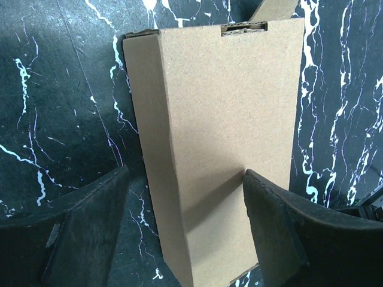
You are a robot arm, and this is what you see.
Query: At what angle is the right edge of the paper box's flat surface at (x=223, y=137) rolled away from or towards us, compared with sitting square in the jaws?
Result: away by 28°
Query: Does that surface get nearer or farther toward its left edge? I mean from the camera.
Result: nearer
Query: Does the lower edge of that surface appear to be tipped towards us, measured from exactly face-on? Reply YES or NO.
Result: NO
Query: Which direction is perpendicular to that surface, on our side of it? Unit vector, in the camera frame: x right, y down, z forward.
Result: [0.47, 0.33, -0.82]
